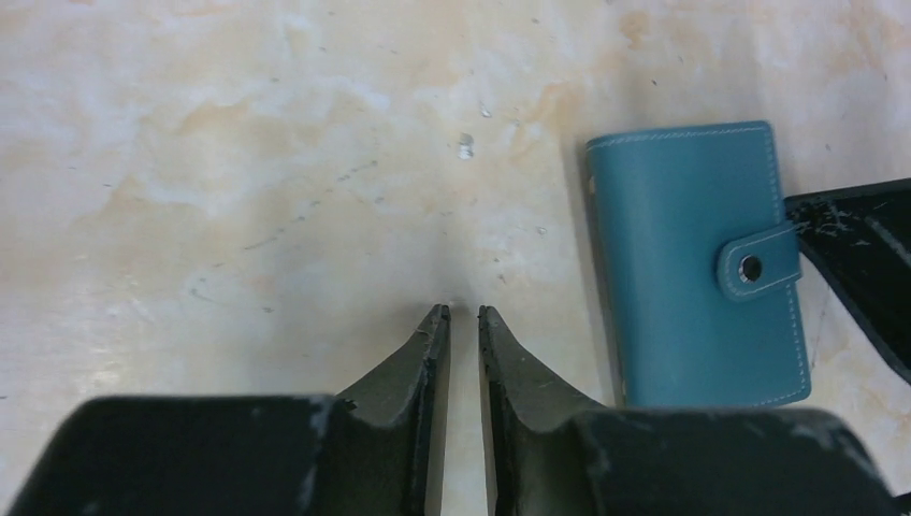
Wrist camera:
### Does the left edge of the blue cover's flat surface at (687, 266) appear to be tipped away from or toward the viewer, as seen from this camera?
Toward.

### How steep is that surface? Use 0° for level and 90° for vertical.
1 deg.

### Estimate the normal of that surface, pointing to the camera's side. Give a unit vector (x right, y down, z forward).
(0.22, -0.03, -0.98)

